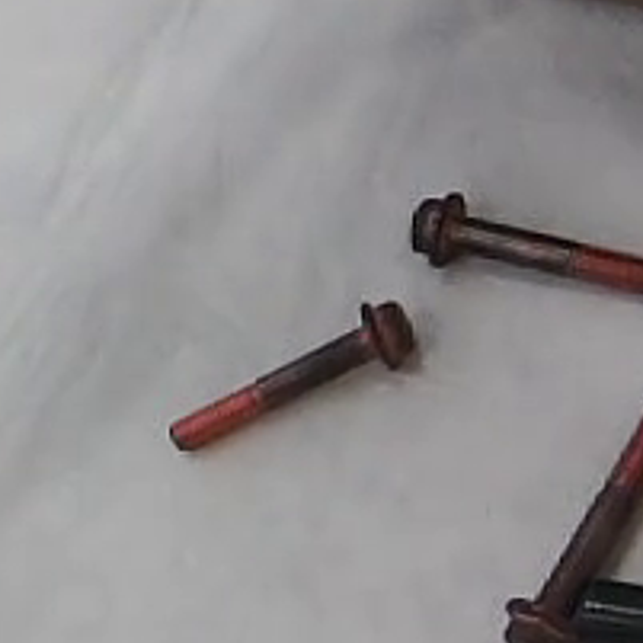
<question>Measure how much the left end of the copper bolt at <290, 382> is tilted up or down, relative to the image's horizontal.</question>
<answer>down by 28°</answer>
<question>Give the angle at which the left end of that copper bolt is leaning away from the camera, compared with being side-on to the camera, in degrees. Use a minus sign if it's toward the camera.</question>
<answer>13</answer>
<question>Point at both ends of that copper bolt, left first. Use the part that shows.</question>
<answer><174, 443> and <409, 320></answer>
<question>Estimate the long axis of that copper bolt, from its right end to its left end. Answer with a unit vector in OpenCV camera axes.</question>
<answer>x=-0.87, y=0.45, z=0.20</answer>
